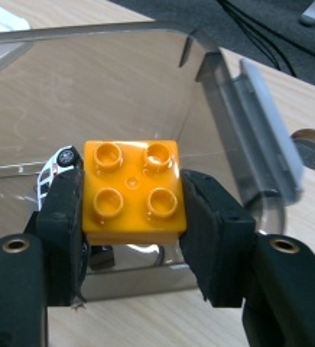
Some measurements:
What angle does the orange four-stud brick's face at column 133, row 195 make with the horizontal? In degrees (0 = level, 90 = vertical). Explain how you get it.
Normal (right, down, forward): x=0.11, y=-0.46, z=-0.88
Up: x=0.12, y=-0.50, z=-0.86
Result: 3 degrees
